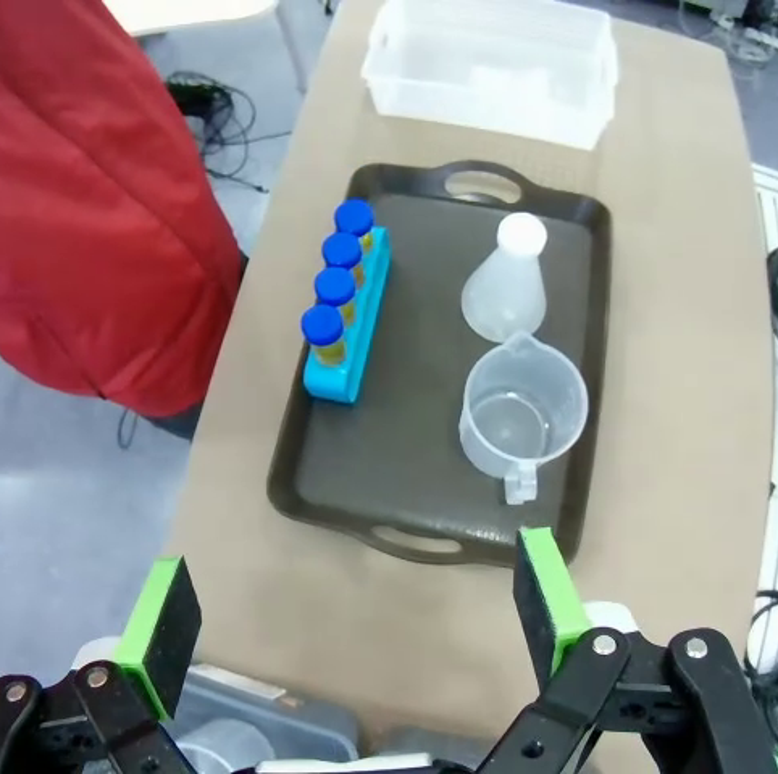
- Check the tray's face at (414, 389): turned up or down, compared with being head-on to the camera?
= Up.
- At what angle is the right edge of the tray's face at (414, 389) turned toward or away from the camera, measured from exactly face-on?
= Toward the camera by 1°.
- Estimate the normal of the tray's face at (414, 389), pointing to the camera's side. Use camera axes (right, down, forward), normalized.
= (-0.06, -0.30, -0.95)
